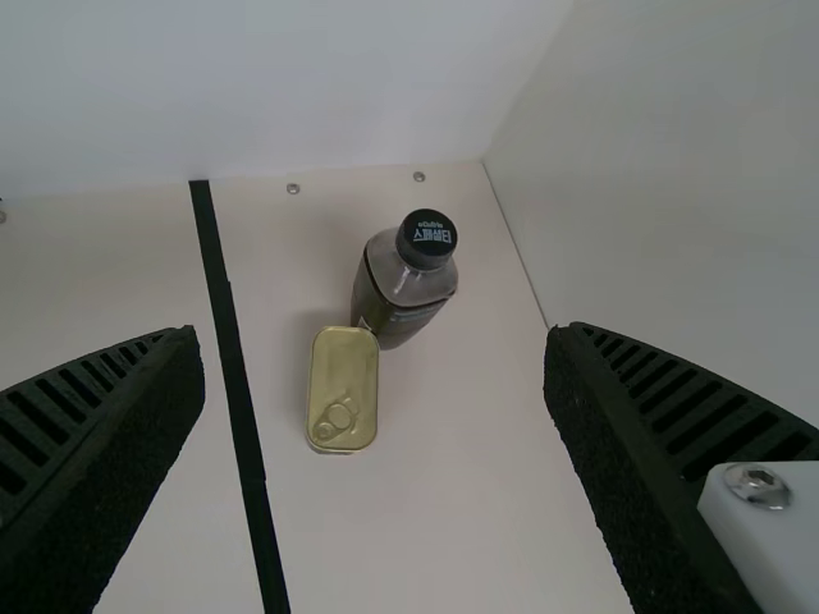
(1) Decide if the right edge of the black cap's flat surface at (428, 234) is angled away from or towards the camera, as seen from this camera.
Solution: away from the camera
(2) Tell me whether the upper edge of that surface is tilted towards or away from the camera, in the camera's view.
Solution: away from the camera
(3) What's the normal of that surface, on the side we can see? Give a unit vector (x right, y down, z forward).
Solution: (0.28, -0.36, -0.89)
